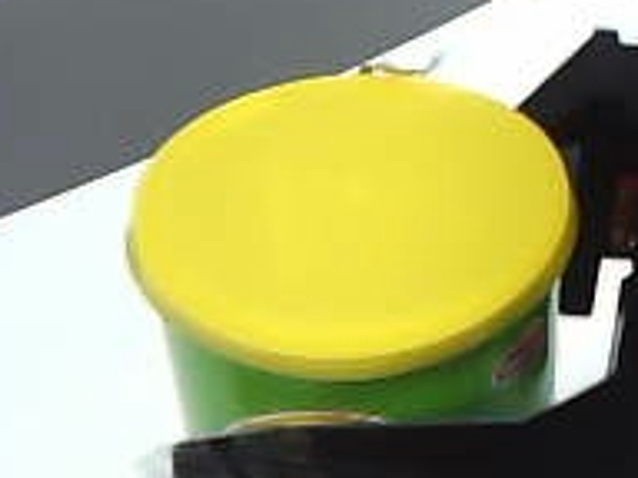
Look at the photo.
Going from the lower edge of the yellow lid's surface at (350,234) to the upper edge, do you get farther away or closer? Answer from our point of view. Farther away
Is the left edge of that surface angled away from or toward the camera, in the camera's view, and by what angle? Away from the camera by 1°
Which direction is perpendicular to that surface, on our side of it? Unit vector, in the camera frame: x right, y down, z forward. (-0.03, -0.66, -0.75)
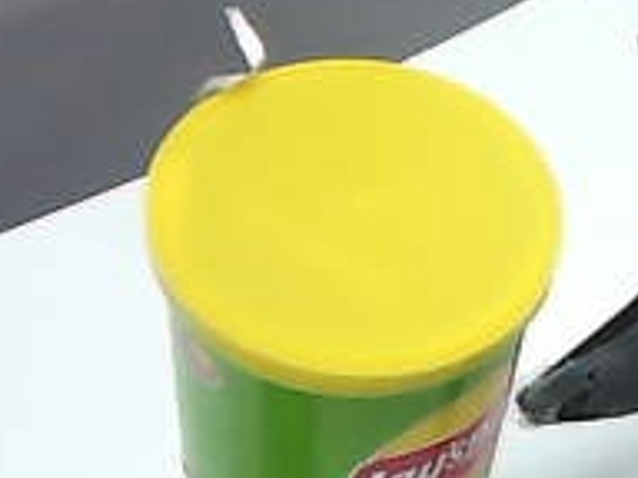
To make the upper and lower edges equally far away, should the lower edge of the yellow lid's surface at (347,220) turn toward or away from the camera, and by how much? Turn it away from the camera by 35°
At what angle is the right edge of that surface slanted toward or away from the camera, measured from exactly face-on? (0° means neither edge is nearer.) Away from the camera by 2°
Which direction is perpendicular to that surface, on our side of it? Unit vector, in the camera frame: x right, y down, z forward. (0.01, -0.57, -0.82)
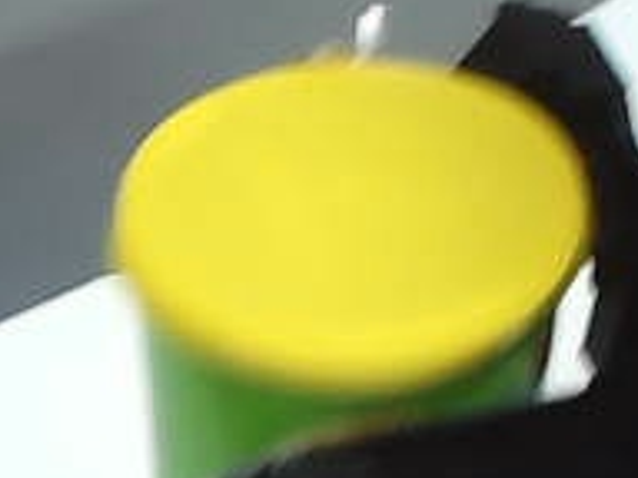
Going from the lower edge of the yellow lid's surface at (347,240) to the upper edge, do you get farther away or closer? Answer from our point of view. Farther away
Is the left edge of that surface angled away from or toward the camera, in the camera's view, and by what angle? Away from the camera by 6°
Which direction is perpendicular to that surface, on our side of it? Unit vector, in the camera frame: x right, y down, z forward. (-0.09, -0.69, -0.72)
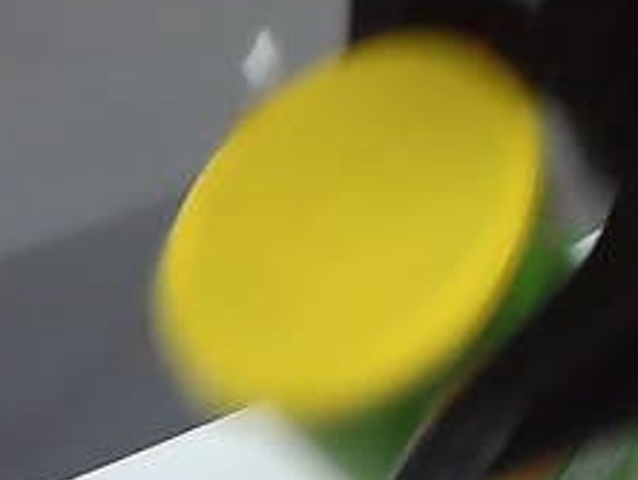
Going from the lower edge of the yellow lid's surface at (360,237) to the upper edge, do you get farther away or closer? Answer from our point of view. Farther away
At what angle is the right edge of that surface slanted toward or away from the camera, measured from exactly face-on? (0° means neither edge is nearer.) Toward the camera by 27°
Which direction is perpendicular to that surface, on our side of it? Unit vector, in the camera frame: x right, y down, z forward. (-0.42, -0.49, -0.76)
